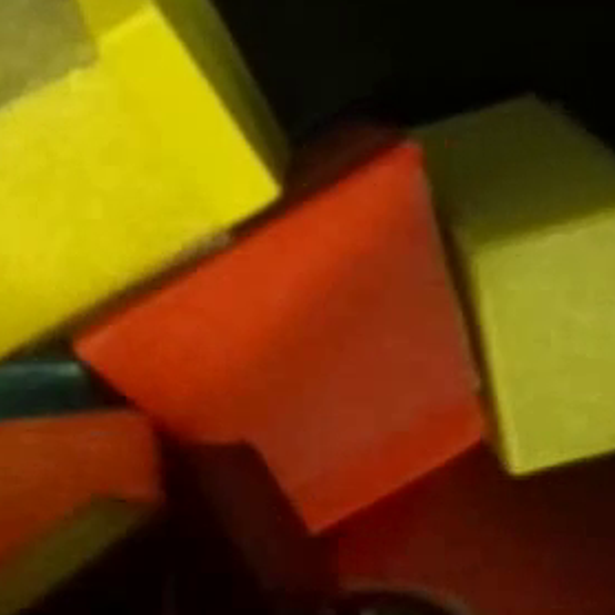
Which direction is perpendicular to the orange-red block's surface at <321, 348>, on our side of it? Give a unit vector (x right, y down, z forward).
(0.20, 0.26, -0.94)
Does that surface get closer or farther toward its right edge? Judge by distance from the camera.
farther
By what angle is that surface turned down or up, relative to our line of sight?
17 degrees down
